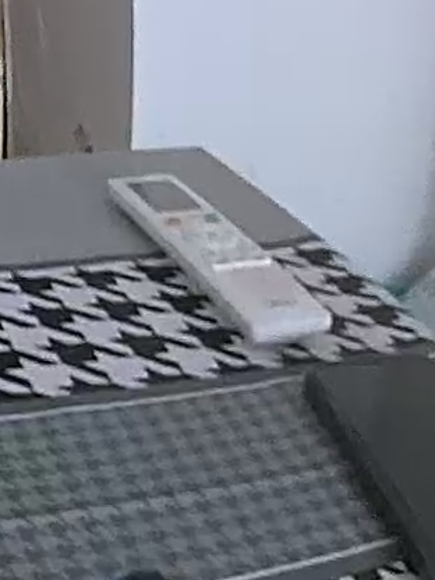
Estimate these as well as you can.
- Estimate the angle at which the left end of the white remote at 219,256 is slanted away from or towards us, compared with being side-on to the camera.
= Away by 51 degrees
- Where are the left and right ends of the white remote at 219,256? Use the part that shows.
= 121,166 and 312,350
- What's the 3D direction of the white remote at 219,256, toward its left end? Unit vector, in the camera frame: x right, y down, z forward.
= (-0.47, -0.47, 0.75)
